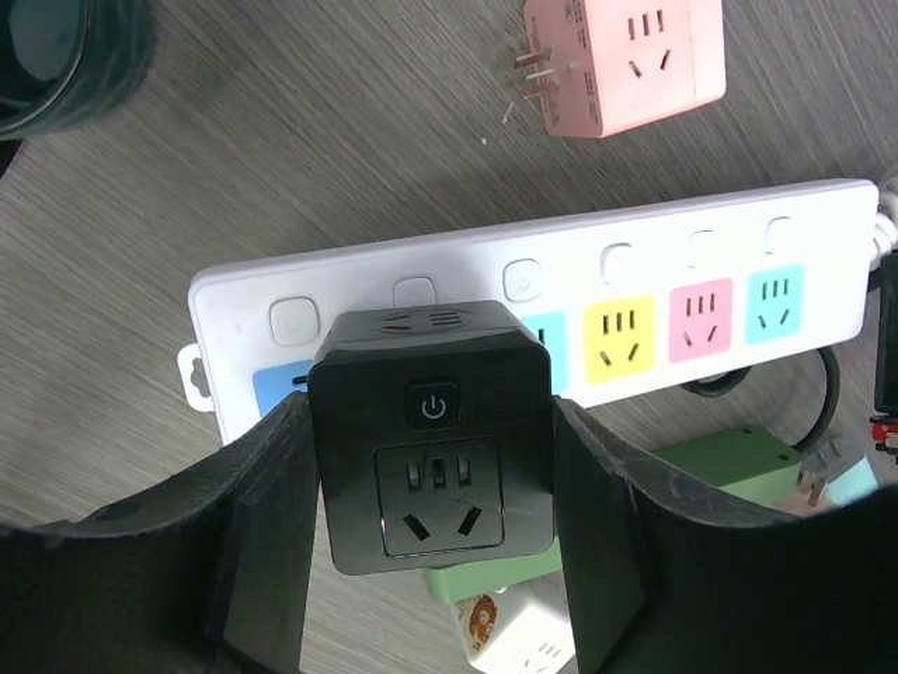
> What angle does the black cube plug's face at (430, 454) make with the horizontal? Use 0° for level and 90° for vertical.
13 deg.
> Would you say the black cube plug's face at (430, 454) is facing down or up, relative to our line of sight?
Down.
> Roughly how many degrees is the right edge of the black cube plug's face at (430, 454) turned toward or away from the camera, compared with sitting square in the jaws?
Away by 6 deg.
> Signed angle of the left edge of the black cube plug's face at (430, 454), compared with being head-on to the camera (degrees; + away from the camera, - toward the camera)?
-5
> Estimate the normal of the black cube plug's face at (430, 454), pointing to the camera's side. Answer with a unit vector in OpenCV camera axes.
x=0.11, y=0.17, z=-0.98
